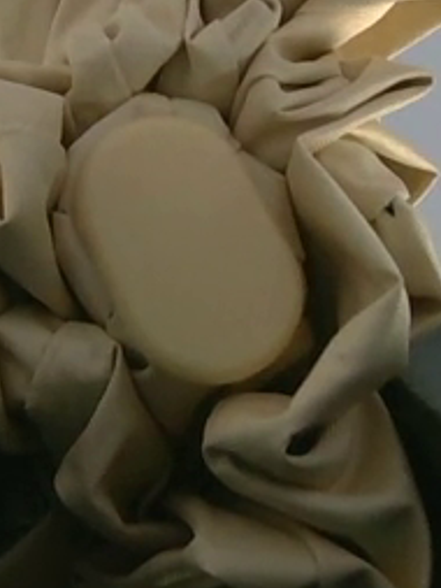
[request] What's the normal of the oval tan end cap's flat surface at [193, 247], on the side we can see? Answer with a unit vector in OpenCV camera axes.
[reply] [0.18, -0.20, -0.96]
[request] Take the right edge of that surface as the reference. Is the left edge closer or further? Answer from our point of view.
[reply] closer
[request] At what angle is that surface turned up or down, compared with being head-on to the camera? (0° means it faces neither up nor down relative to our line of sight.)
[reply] up by 15°
